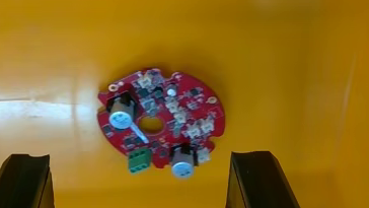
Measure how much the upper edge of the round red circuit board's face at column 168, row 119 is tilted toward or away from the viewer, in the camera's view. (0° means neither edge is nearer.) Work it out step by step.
Normal (right, down, forward): [0.02, 0.67, -0.74]
Result: toward the viewer by 44 deg
